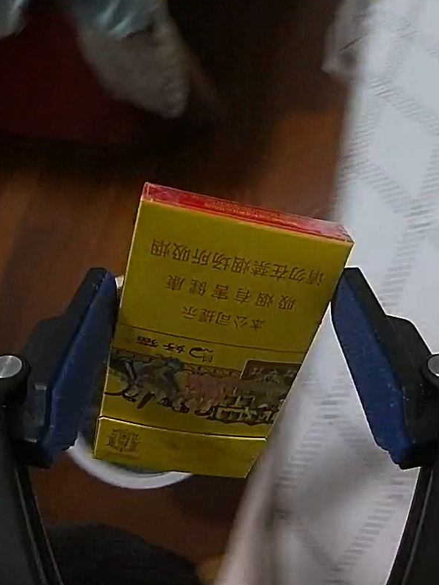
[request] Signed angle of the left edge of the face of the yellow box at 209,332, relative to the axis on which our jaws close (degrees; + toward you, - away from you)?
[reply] 4
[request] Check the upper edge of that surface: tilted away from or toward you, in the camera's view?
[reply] Toward.
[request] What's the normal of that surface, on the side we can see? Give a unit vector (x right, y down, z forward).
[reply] (0.07, 0.47, -0.88)
